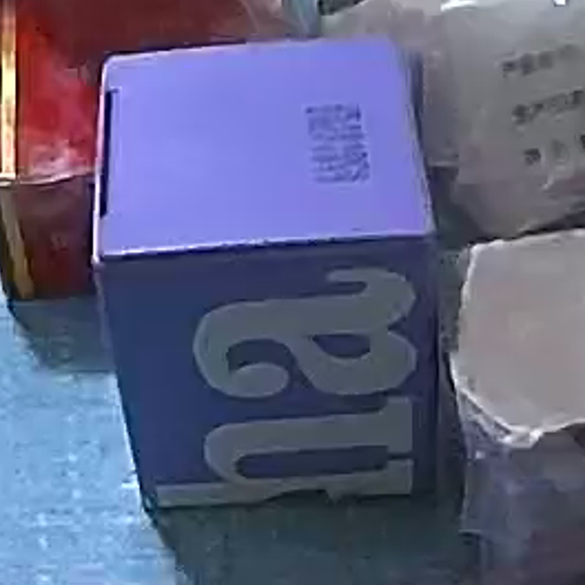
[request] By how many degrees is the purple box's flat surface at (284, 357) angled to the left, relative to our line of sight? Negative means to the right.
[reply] -3
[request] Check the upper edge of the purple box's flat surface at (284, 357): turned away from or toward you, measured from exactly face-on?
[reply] toward me
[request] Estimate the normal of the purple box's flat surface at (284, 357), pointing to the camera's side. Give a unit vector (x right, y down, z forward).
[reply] x=0.03, y=0.74, z=-0.67
